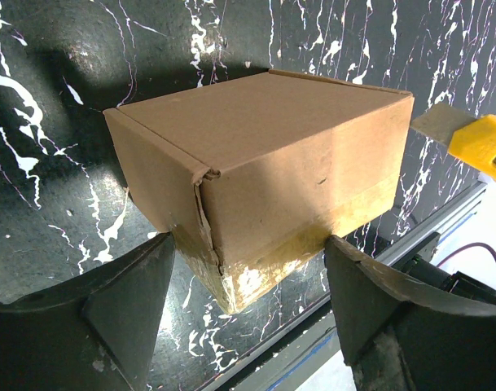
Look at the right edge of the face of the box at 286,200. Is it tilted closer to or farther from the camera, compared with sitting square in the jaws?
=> Farther.
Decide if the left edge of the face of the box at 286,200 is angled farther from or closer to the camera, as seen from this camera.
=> Closer.
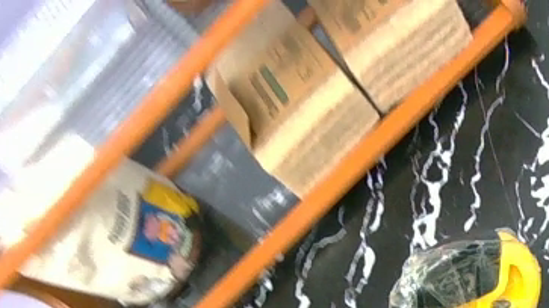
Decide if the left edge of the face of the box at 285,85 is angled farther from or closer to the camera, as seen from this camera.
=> Farther.
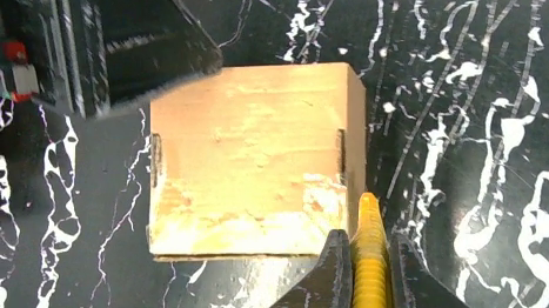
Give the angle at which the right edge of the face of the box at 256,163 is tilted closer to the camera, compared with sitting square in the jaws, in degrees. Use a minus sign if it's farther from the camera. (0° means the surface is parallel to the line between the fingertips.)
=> 6
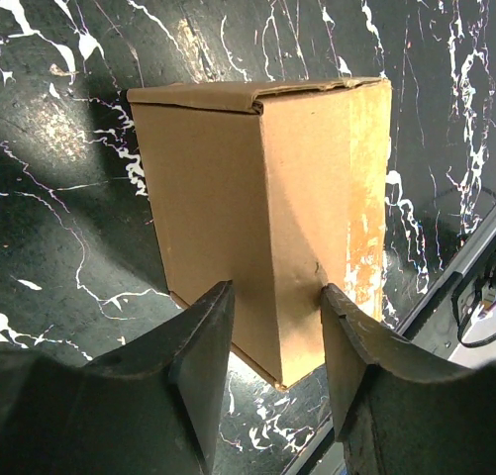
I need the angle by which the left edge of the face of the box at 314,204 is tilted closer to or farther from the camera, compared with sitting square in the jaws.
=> Closer by 40 deg.
